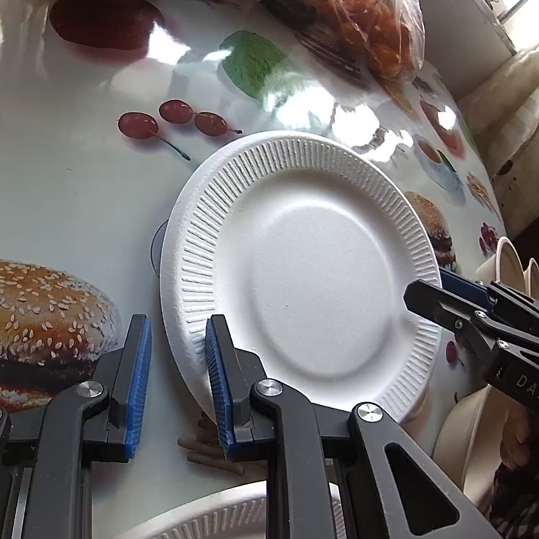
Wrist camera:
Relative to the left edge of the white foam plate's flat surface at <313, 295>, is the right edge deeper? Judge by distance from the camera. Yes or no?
yes

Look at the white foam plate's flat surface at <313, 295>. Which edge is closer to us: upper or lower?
lower

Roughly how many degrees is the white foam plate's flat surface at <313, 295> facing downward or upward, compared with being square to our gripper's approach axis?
36° up

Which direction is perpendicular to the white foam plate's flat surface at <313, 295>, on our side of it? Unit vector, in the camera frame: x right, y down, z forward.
(0.48, -0.26, -0.84)

